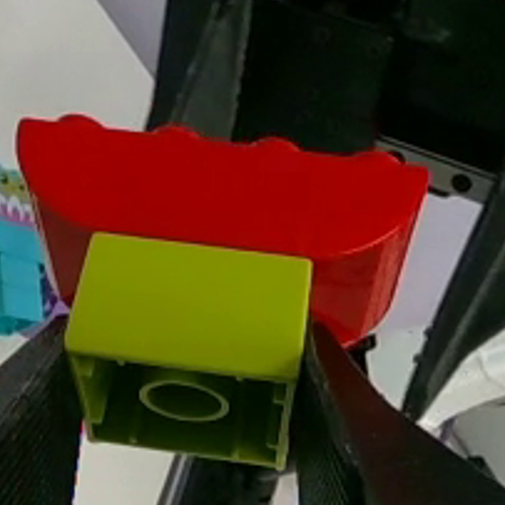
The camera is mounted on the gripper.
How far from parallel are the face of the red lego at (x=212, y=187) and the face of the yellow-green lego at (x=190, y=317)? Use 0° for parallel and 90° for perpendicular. 2 degrees
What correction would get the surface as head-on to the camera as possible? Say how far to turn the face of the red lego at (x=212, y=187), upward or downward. turn it downward by 31 degrees
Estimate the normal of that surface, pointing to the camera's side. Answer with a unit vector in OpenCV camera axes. x=0.03, y=-0.45, z=-0.89
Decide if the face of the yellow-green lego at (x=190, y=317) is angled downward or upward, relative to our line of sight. upward
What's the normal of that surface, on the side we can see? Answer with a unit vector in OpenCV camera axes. x=0.03, y=-0.49, z=-0.87
